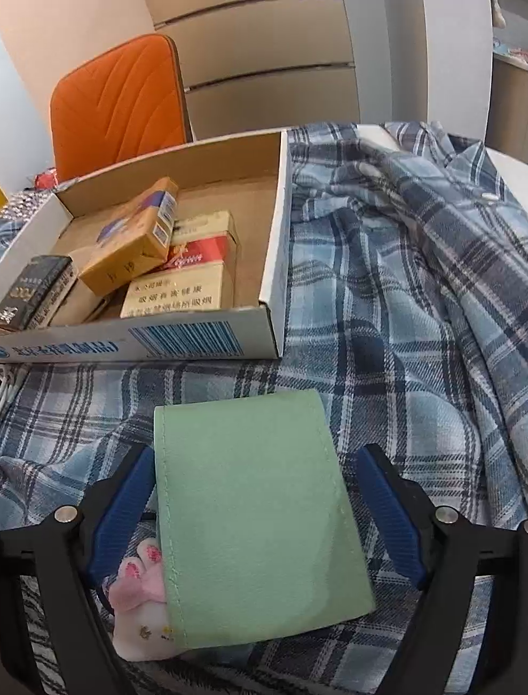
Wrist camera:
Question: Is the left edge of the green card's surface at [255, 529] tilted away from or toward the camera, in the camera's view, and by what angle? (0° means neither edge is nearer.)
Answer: Toward the camera by 4 degrees.

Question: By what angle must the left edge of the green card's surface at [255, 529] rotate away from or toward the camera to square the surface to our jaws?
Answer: Turn it away from the camera by 4 degrees.

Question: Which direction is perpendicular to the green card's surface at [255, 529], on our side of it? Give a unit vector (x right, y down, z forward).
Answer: [0.10, -0.59, -0.80]

